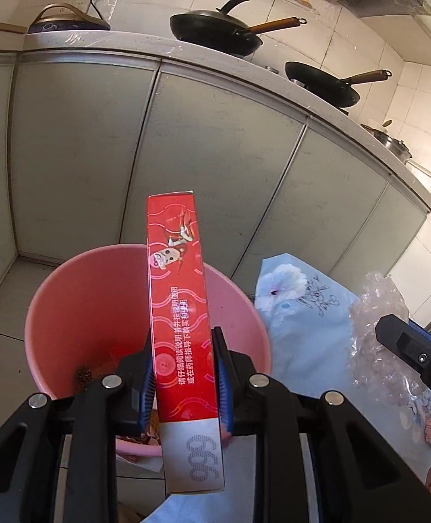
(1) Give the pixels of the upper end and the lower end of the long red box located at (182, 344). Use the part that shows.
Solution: (171, 193) and (196, 493)
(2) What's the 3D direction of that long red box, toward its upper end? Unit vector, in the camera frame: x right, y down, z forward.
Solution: [-0.13, -0.91, 0.39]
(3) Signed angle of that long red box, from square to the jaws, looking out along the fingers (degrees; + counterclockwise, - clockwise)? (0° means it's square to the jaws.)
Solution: 6
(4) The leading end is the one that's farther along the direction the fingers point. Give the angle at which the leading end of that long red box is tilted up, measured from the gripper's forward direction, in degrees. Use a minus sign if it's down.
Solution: 54
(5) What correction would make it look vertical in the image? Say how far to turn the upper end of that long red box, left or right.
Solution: Turn it right by 5°
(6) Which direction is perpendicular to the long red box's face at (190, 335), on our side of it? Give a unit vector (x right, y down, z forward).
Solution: [0.13, -0.41, -0.90]
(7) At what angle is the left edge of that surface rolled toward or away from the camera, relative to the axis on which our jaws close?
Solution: Toward by 1°
